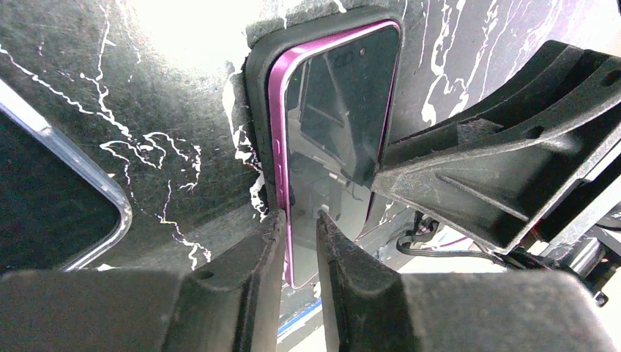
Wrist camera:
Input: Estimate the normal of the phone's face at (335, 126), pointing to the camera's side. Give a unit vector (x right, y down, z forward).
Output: [0.65, 0.51, -0.56]
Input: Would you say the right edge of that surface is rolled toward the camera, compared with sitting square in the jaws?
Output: no
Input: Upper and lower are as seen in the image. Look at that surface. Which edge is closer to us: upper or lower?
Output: upper
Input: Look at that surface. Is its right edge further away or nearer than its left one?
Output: further away
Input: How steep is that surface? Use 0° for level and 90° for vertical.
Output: 2 deg
